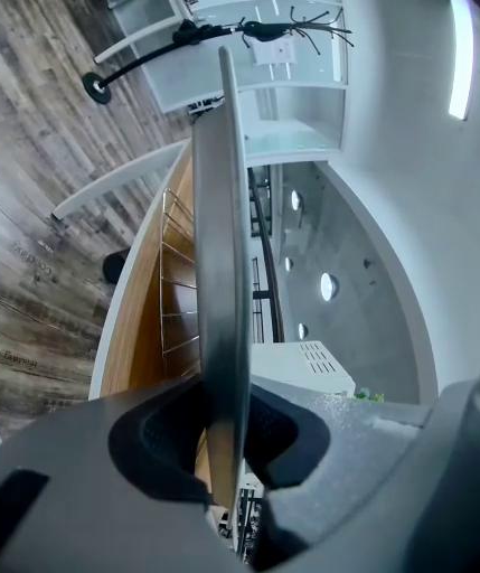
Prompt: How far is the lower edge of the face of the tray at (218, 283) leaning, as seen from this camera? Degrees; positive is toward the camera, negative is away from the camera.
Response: -6

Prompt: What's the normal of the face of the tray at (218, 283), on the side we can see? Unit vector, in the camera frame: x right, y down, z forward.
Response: x=-0.05, y=0.12, z=-0.99

